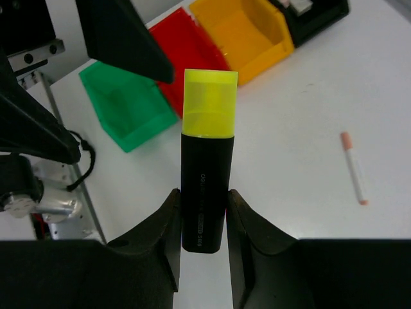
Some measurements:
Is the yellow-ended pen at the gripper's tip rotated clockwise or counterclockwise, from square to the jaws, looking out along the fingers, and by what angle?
CW by 4°
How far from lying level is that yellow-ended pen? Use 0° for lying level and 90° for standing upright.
30°
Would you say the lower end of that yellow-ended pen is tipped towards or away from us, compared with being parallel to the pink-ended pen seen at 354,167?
away
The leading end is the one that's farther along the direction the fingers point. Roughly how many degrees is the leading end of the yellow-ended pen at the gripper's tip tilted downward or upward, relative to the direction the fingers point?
up by 58°
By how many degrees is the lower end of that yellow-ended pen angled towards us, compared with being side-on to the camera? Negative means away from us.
-20
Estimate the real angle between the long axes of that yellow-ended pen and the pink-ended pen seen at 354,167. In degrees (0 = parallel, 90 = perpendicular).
34°
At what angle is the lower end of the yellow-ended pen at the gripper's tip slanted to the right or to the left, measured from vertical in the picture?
left by 3°
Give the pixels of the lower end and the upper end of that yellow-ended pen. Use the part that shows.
201,252 and 211,70
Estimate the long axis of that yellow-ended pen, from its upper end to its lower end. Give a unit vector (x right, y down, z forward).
x=-0.06, y=0.96, z=0.28
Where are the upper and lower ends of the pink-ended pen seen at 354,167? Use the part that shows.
344,132 and 365,205
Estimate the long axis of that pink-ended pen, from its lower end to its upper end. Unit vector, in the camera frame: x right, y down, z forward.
x=-0.12, y=-0.95, z=0.29
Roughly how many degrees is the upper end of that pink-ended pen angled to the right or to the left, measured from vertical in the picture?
left by 16°
